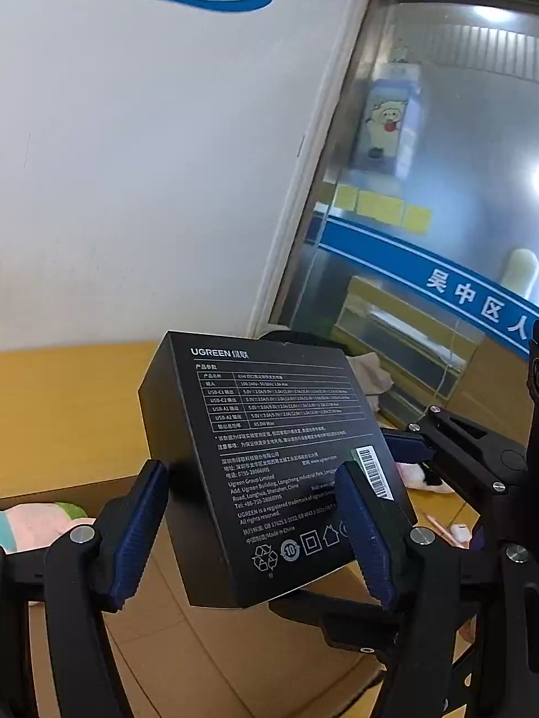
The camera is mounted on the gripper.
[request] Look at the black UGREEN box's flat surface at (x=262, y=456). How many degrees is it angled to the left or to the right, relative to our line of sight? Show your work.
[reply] Normal (right, down, forward): (0.52, -0.54, -0.66)
Result: to the right by 32 deg
